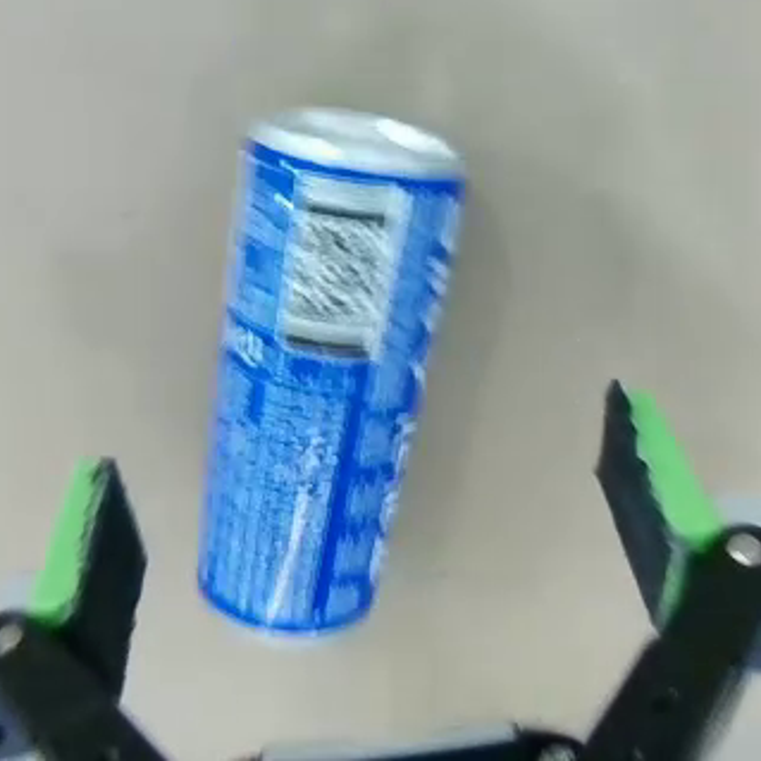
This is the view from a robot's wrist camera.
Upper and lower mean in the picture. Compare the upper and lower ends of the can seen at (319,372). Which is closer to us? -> Upper
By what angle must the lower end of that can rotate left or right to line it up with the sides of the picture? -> Turn it right by 9 degrees
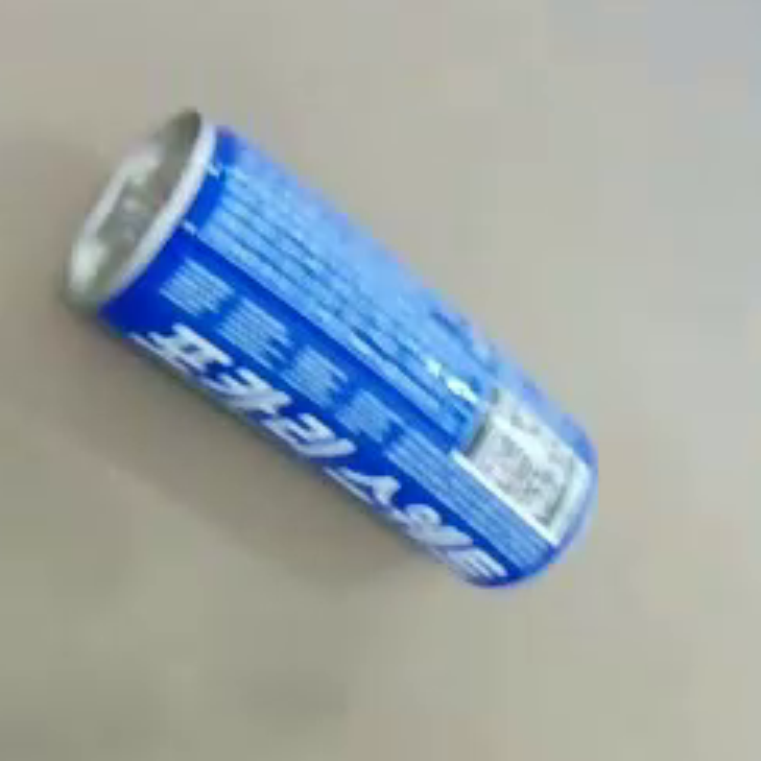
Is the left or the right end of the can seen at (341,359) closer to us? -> Left
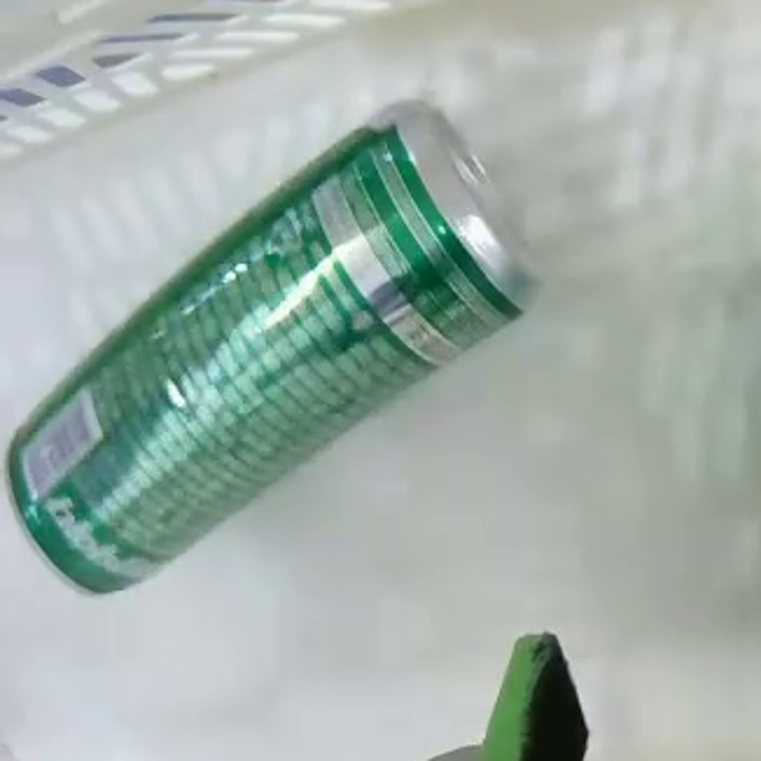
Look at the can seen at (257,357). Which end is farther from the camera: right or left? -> Left
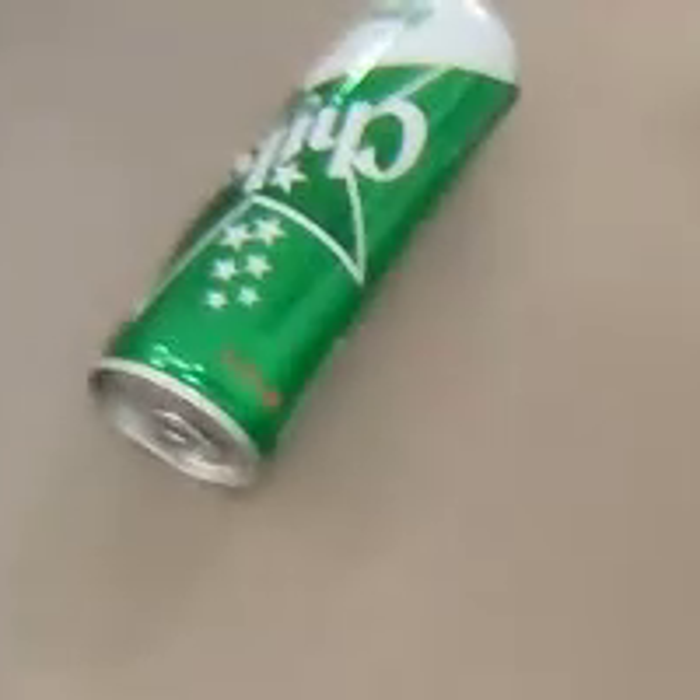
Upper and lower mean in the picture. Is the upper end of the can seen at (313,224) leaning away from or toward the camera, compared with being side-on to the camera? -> Away
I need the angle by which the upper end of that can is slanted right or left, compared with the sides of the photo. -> Right by 35 degrees
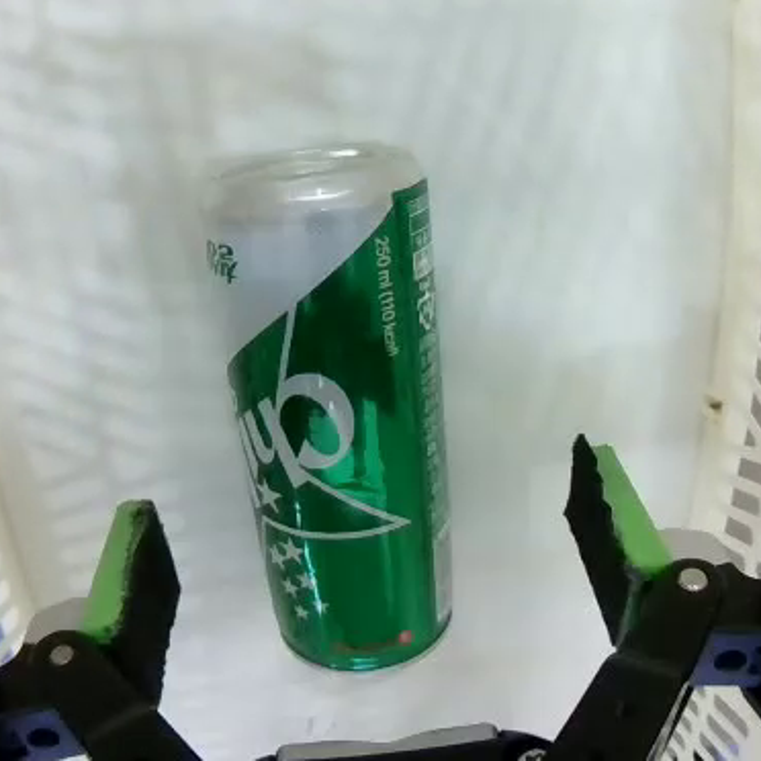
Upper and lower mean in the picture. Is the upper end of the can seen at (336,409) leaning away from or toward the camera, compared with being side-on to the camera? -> Toward
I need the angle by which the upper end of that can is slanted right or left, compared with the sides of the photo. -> Left by 6 degrees
